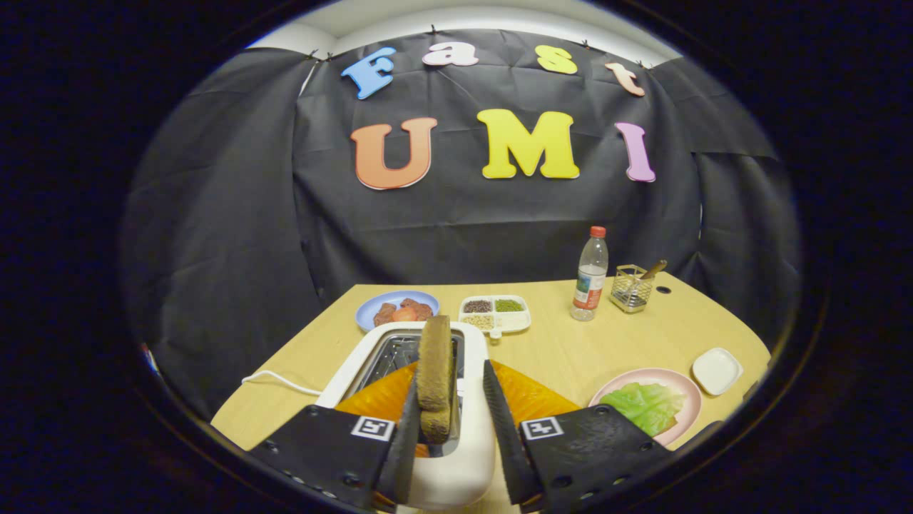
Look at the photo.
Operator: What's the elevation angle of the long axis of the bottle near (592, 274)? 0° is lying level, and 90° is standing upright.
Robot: 83 degrees
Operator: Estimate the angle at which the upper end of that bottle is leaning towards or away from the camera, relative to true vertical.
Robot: Away by 7 degrees
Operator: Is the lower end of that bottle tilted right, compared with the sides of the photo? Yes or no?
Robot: No
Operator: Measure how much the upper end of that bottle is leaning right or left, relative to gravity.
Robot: Right by 1 degree
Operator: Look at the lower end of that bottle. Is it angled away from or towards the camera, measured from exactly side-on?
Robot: Away
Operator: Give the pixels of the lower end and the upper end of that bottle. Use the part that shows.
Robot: (582, 320) and (597, 226)
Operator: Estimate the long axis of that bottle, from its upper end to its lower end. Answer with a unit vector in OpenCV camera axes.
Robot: [-0.01, 0.98, 0.18]
